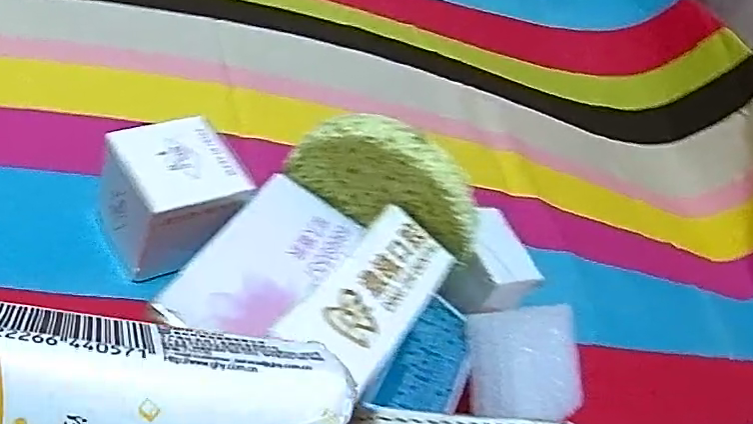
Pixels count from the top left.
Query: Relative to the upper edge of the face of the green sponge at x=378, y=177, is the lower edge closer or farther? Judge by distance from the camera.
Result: Farther
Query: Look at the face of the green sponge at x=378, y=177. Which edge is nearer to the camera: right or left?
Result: Right
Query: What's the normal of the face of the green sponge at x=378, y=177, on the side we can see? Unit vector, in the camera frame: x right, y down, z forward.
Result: [-0.38, 0.55, -0.74]
